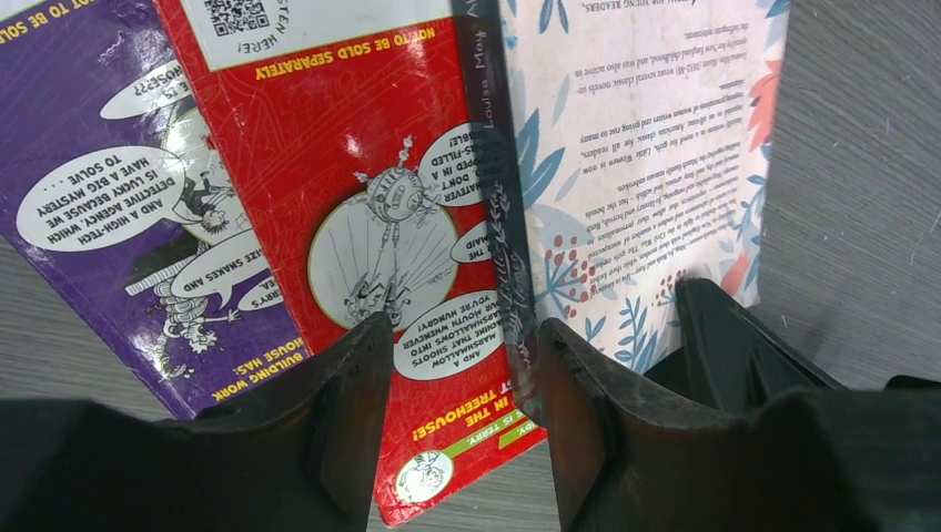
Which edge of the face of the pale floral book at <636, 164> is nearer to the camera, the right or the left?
Left.
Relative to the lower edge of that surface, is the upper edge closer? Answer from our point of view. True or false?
True.
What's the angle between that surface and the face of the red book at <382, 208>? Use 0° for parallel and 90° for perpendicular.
12 deg.
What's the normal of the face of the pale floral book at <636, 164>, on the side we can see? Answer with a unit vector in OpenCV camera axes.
x=0.52, y=0.25, z=-0.82
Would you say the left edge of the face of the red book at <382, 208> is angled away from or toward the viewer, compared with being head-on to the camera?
Toward.
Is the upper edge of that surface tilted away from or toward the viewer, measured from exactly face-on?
Toward.
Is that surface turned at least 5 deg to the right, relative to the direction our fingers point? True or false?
True.
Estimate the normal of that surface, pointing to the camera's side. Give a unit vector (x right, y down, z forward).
x=0.34, y=0.35, z=-0.87
